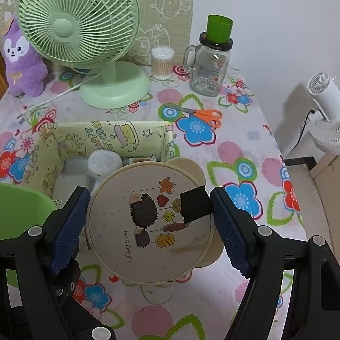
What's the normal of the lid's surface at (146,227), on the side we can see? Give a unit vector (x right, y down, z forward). [0.06, -0.27, -0.96]
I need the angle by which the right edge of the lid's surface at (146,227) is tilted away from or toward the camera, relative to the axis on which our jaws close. 2 degrees toward.
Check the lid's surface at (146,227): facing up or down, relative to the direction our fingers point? Up.
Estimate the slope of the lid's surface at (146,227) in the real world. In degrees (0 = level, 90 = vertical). 13 degrees.
